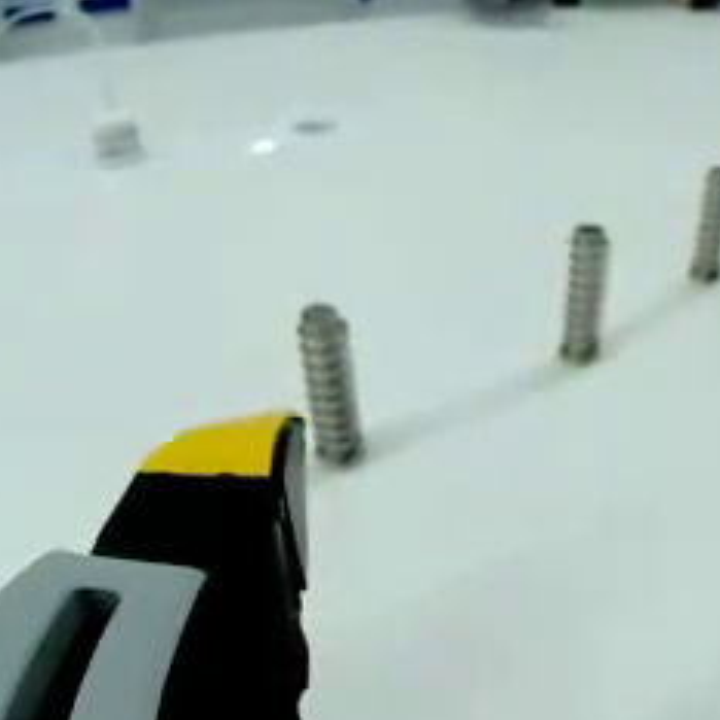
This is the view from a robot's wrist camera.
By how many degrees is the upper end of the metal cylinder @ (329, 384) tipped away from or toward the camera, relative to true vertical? 0°.
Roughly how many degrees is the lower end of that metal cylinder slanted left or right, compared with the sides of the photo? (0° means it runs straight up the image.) Right by 7°.
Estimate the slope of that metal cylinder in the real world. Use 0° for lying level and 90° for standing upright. 89°.
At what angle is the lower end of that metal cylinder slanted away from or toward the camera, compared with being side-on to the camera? Away by 39°.
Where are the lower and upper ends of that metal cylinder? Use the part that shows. (341, 465) and (320, 303)
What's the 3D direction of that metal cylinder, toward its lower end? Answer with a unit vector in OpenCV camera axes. [0.06, 0.80, 0.60]
